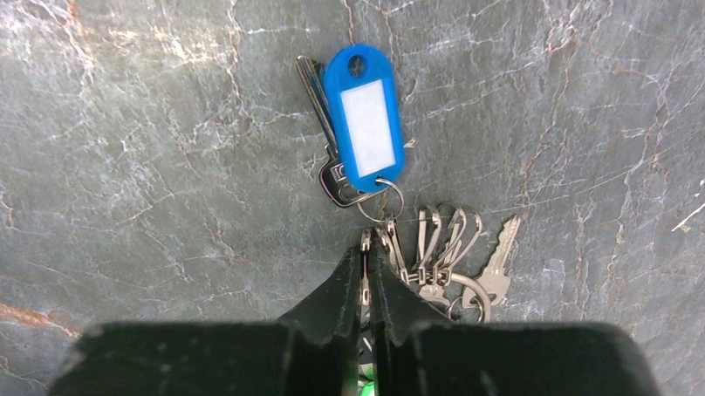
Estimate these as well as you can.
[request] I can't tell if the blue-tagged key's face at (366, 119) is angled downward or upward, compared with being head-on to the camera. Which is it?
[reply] Down.
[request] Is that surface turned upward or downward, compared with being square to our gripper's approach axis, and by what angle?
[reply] 21° up.
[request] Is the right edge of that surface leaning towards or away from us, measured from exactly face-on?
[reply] Away.
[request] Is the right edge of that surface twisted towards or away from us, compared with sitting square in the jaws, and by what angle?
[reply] 23° away.
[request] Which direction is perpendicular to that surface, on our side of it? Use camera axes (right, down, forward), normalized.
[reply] (0.35, 0.43, -0.83)
